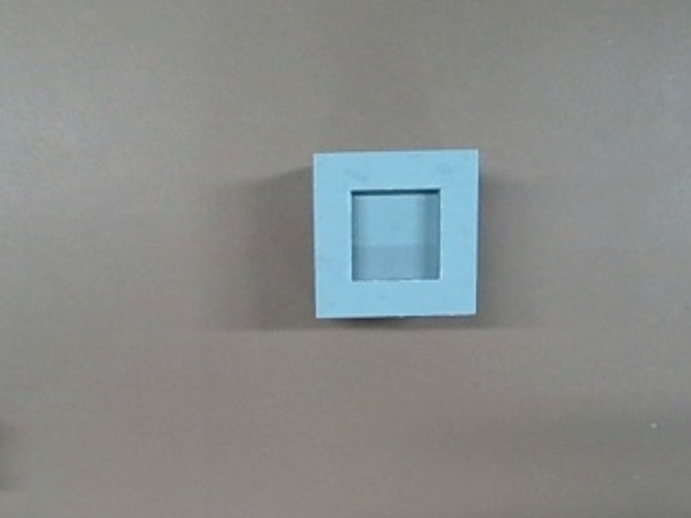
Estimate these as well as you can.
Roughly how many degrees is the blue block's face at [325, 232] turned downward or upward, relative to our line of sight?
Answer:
down by 2 deg
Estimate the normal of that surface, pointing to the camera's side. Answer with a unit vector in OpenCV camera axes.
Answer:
(0.08, 0.07, -0.99)
